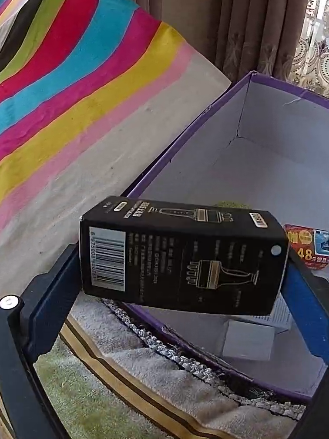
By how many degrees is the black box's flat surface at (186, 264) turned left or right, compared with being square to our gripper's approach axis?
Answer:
3 degrees left
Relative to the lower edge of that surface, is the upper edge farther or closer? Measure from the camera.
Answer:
Closer
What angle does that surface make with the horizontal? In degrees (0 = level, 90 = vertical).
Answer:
52 degrees
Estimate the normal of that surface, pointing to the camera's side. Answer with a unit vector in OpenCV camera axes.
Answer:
(-0.10, 0.36, -0.93)
